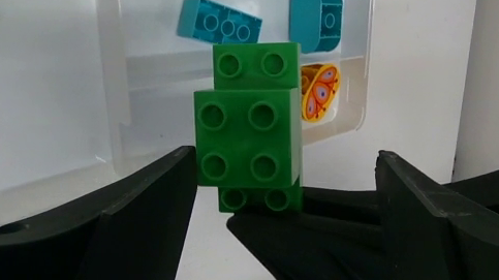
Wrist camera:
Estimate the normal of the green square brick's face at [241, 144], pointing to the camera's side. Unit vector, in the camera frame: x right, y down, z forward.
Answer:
(-0.18, 0.22, -0.96)
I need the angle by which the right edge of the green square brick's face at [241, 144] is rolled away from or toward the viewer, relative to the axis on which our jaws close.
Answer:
toward by 3°
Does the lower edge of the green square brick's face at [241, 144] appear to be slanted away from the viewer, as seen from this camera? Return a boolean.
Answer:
true
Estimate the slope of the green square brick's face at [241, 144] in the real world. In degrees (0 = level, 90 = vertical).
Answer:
50°
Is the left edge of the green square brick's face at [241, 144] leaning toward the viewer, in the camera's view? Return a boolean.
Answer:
false
